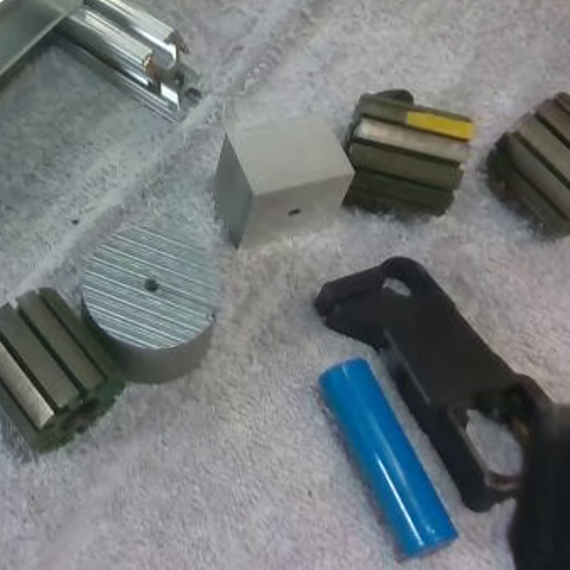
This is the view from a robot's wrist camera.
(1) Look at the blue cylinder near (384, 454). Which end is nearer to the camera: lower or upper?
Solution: Lower
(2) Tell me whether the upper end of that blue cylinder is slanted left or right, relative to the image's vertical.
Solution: Left
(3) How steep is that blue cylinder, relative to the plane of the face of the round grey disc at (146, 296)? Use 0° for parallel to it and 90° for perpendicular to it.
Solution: 2 degrees
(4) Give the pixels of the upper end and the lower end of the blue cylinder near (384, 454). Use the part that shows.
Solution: (337, 365) and (433, 550)
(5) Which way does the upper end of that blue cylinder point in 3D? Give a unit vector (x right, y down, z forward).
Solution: x=-0.41, y=-0.84, z=0.35
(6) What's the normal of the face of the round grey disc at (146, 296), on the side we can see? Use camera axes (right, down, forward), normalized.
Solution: x=0.21, y=-0.50, z=-0.84
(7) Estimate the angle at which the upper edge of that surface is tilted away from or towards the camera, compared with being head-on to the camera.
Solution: 29 degrees away
